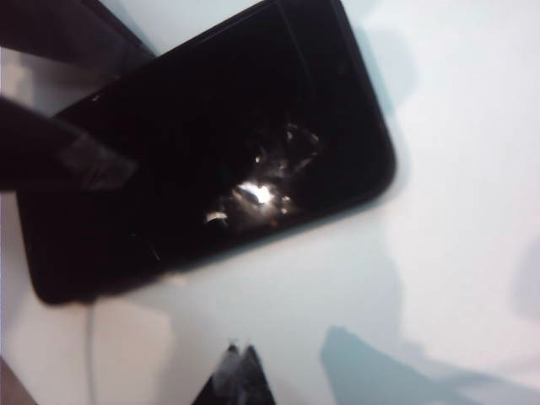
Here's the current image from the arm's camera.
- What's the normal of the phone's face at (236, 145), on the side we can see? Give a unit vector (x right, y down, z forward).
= (-0.33, -0.01, -0.94)
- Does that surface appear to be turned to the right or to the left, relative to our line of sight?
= left
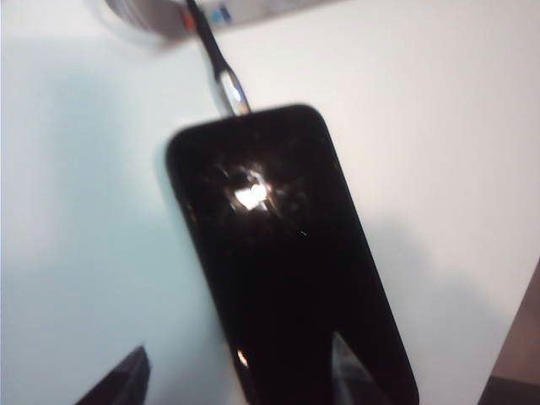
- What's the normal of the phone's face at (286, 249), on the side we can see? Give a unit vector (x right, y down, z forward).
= (0.44, -0.08, -0.89)
